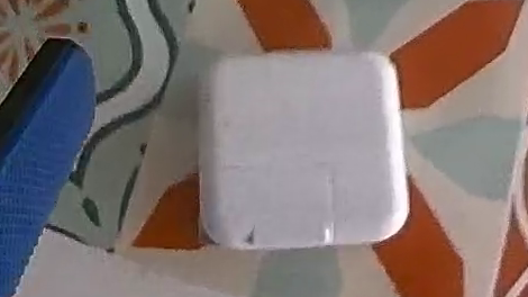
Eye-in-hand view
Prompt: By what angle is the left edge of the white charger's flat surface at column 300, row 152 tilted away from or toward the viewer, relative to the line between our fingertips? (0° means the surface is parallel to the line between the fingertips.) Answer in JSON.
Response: {"direction": "toward", "degrees": 4}

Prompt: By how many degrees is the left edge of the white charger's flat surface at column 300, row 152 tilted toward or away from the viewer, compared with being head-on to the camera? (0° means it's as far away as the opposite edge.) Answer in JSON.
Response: {"direction": "toward", "degrees": 3}

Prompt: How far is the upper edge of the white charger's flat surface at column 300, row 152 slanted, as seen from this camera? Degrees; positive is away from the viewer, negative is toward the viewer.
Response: 7

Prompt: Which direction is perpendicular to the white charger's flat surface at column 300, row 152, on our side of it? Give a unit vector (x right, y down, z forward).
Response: (0.00, -0.12, -0.99)

